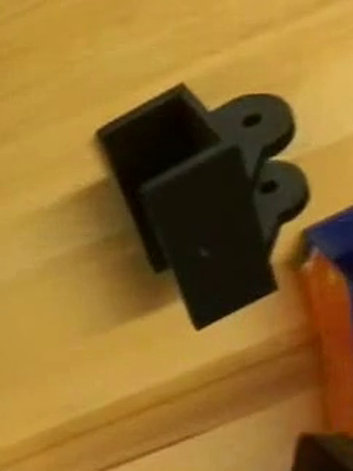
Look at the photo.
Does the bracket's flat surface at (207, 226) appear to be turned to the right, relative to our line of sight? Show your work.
Normal (right, down, forward): [0.46, 0.59, -0.66]
Result: Yes

